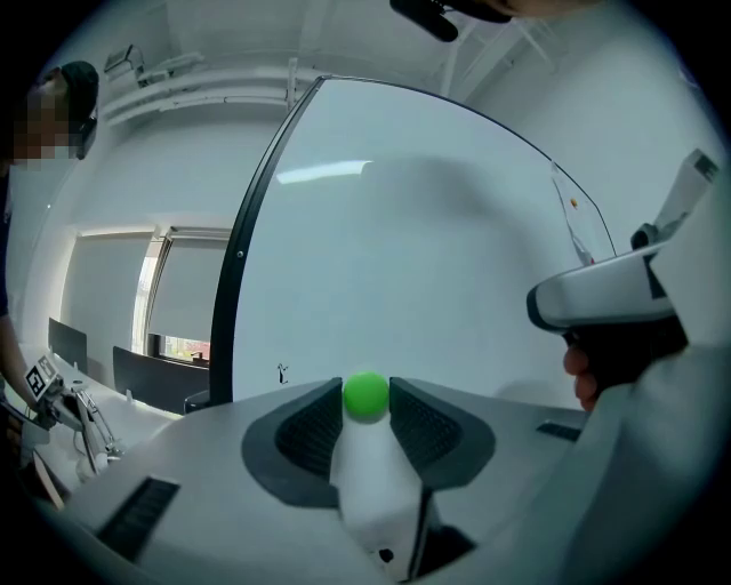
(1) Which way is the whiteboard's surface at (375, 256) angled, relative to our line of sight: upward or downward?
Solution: up
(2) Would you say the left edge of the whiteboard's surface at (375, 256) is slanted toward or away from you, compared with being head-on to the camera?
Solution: toward
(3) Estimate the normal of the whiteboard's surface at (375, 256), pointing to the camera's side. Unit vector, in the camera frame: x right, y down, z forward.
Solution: [0.12, -0.21, -0.97]
